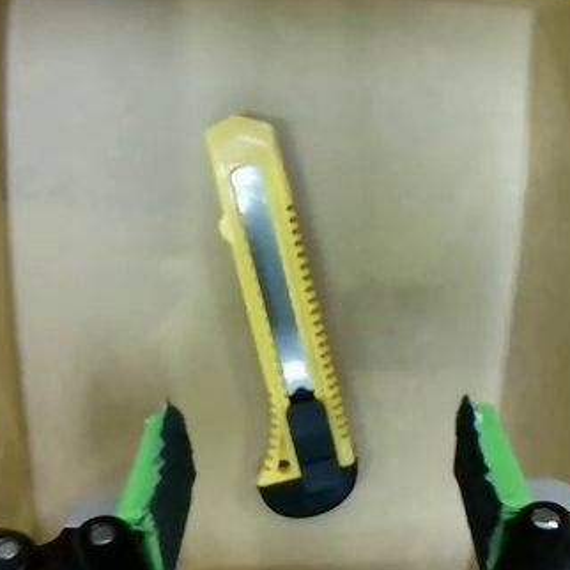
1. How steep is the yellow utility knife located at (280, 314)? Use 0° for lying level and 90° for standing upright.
3 deg.
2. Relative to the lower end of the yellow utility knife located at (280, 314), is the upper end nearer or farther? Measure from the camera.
Nearer.
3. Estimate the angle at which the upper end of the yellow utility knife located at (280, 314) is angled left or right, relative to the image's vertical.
13 deg left.
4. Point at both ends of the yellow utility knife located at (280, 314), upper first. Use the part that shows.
(237, 116) and (326, 512)
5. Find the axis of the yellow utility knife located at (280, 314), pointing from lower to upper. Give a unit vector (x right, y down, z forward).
[-0.20, -0.94, -0.27]
